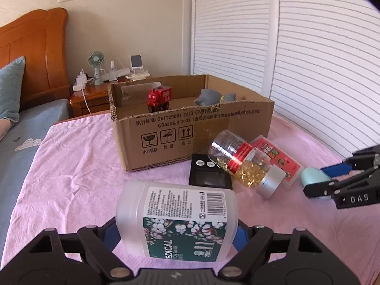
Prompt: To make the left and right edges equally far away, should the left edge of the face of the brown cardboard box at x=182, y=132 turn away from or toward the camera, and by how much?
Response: turn it away from the camera by 25 degrees

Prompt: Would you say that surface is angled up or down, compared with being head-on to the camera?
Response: down

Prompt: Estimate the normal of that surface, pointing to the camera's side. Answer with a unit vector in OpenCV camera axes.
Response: [0.41, 0.47, -0.78]

